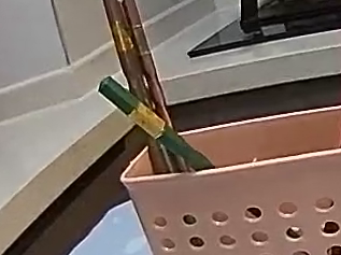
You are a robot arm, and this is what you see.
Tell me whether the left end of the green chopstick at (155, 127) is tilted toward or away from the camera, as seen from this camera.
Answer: toward
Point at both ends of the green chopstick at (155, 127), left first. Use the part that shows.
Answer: (101, 80) and (210, 173)
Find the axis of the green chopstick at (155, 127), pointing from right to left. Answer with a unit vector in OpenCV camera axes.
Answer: [-0.74, -0.61, -0.30]
